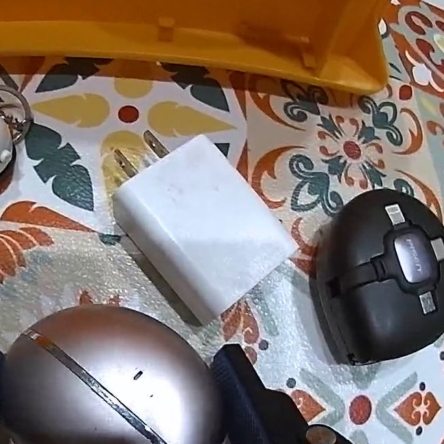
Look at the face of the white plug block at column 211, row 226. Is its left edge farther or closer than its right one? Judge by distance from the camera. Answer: Closer.
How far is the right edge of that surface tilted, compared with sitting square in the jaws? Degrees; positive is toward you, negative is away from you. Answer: 2
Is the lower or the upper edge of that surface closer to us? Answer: The lower edge.
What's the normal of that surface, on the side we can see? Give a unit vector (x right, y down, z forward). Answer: [0.22, -0.37, -0.90]
